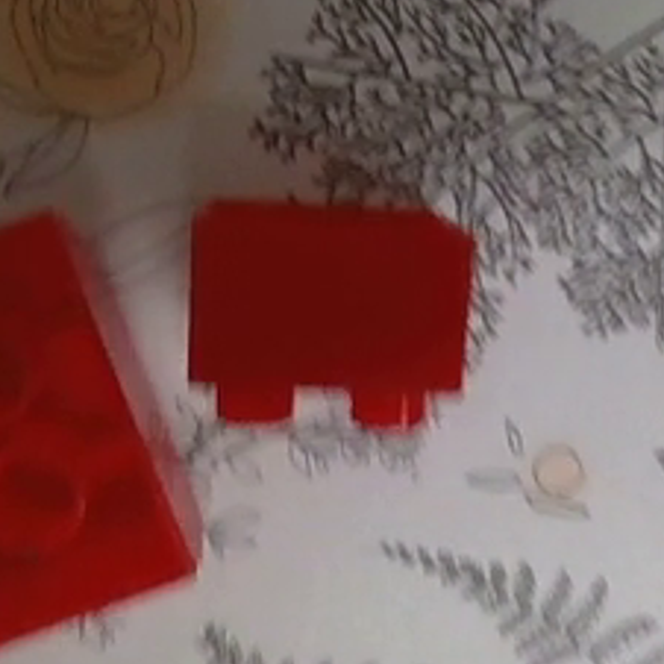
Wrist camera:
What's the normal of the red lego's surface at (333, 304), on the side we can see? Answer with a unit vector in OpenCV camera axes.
x=0.03, y=0.20, z=-0.98

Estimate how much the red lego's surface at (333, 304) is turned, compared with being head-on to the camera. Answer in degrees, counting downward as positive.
10

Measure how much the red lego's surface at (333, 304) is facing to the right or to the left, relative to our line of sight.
To the right by 2°

